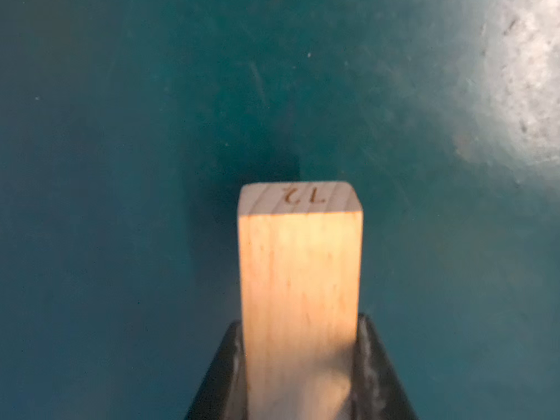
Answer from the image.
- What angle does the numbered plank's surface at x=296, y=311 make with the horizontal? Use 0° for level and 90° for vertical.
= 5 degrees
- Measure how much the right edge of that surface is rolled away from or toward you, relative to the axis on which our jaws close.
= 0 degrees
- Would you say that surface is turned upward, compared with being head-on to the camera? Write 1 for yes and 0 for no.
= 0
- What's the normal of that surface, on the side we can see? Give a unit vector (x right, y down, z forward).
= x=-0.03, y=0.43, z=-0.90
